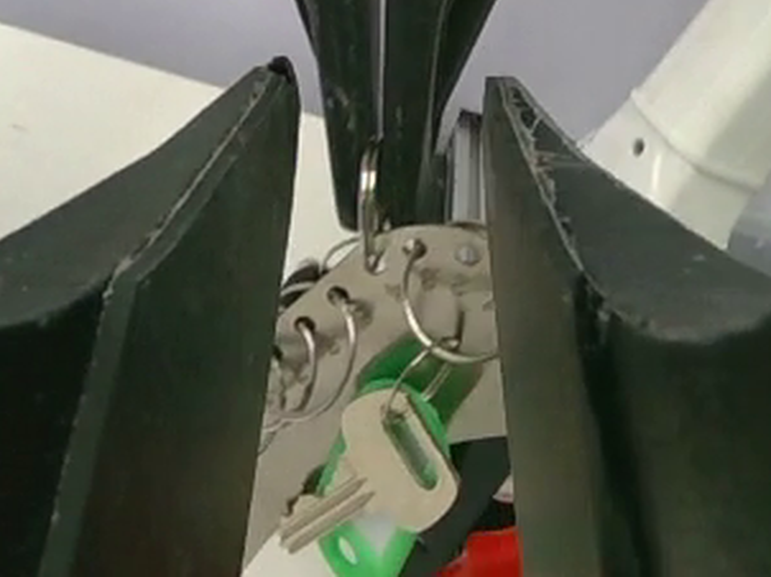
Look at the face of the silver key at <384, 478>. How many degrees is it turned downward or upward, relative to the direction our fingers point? 43 deg up
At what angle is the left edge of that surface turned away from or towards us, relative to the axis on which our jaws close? 13 deg away
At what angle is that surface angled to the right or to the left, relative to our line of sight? 19 deg left
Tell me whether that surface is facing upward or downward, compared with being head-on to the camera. Down
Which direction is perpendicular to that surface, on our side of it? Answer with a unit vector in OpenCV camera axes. [-0.27, 0.40, -0.87]
